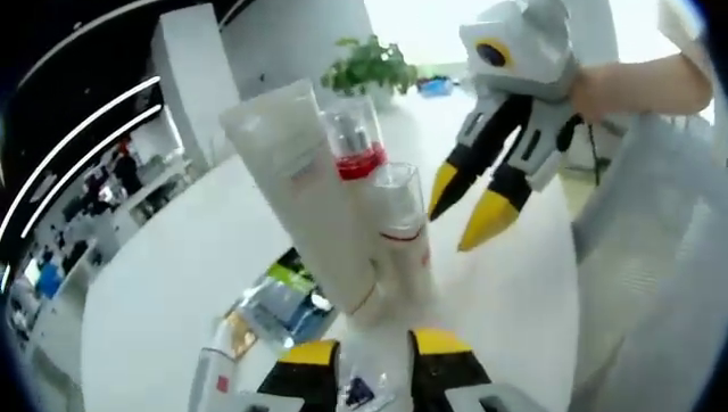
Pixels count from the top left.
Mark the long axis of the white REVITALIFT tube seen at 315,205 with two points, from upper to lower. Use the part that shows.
265,91 and 372,318
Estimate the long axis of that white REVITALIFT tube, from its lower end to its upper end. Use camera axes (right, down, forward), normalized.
[-0.29, -0.82, -0.50]
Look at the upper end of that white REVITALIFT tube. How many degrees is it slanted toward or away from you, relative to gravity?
2° away
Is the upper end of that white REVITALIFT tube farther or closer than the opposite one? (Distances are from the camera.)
closer
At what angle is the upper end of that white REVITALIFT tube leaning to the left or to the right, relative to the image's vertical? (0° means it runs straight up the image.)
25° left
